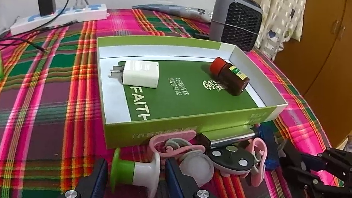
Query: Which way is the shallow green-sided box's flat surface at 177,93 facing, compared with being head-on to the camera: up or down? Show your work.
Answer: Normal (right, down, forward): [0.26, -0.69, -0.67]
Result: up
